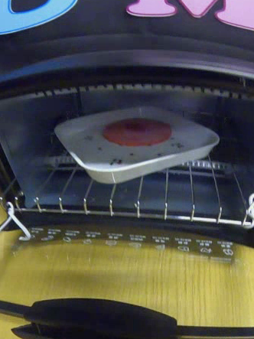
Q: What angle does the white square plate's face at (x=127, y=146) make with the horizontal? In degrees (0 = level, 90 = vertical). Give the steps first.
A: Normal (right, down, forward): x=-0.02, y=-0.77, z=-0.64
Up: x=-0.05, y=-0.81, z=-0.59
Result: 4°.
